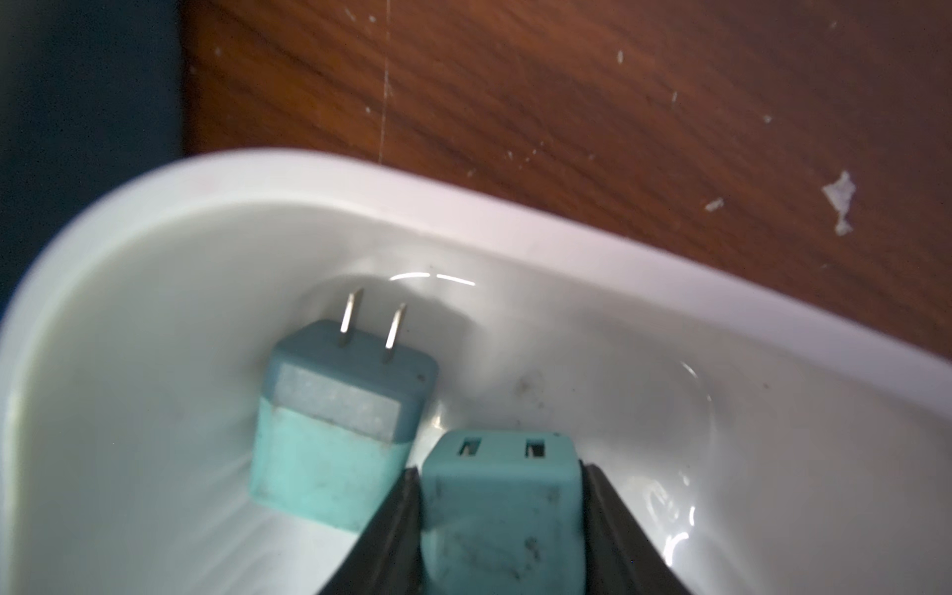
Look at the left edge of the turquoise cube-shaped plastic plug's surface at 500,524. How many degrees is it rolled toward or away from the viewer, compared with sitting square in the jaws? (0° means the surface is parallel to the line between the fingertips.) 4° away from the viewer
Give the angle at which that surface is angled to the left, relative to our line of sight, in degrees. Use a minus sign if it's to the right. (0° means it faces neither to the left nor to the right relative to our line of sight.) 2
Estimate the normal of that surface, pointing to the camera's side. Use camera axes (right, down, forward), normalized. [-0.09, -0.08, -0.99]
